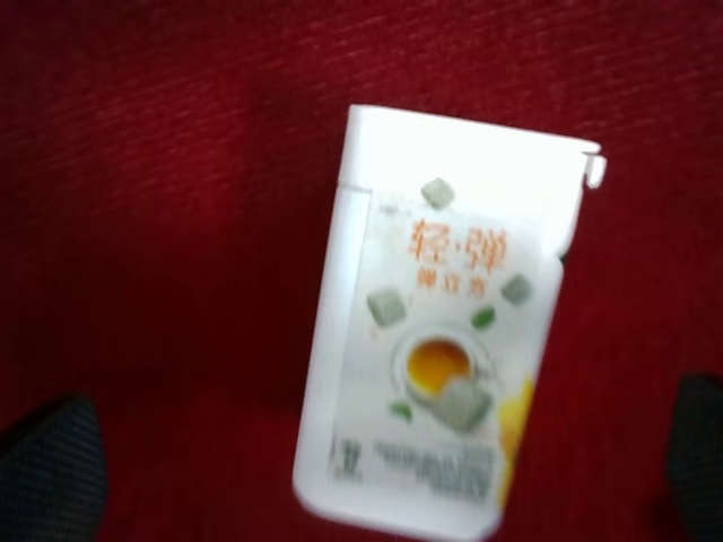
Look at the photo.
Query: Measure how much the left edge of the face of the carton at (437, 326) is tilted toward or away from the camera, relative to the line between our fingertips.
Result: away from the camera by 5°
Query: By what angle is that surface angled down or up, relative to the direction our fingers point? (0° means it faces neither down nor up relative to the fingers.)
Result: up by 11°
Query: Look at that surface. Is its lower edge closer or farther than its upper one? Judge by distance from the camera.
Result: farther
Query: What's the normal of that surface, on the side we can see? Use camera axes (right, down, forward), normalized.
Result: x=-0.09, y=0.22, z=-0.97
